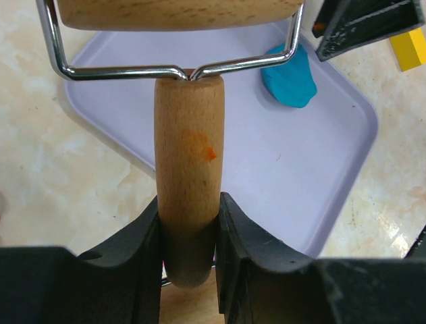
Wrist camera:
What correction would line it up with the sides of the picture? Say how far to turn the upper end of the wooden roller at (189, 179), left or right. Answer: turn it left by 1°
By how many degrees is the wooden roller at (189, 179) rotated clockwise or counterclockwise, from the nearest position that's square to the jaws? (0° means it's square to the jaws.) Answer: clockwise by 1°
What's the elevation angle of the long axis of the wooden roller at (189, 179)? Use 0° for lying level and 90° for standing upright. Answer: 28°
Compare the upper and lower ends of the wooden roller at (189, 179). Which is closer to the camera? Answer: upper
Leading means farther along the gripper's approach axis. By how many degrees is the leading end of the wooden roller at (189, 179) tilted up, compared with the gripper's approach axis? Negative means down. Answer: 64
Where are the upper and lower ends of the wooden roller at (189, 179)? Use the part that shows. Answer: (192, 75) and (187, 287)
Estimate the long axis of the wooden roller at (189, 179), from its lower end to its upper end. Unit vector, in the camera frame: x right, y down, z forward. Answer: (0.05, -0.91, -0.40)
